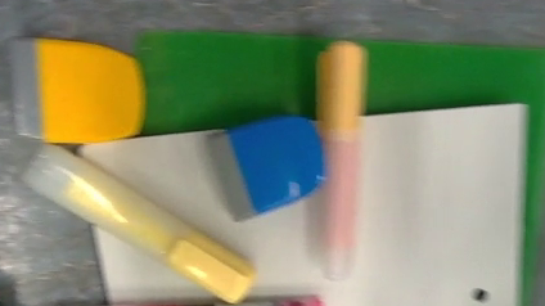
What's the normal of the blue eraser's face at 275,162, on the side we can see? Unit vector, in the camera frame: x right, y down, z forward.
x=0.24, y=0.04, z=-0.97
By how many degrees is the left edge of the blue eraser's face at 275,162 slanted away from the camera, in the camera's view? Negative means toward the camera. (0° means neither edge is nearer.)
-14
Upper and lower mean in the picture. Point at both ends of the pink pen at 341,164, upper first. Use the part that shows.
341,41 and 341,279
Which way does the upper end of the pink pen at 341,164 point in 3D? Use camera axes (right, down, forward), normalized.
x=-0.03, y=-1.00, z=-0.07
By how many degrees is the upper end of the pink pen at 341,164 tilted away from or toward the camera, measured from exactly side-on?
6° toward.
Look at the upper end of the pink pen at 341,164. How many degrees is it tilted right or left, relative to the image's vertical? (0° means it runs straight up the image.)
0°.
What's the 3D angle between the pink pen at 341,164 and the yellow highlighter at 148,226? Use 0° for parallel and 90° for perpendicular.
53°.
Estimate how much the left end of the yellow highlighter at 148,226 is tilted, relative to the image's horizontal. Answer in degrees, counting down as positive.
-31
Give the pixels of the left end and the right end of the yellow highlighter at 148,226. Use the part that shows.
35,157 and 249,288
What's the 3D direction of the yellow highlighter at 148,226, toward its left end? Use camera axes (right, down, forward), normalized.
x=-0.81, y=-0.57, z=-0.13
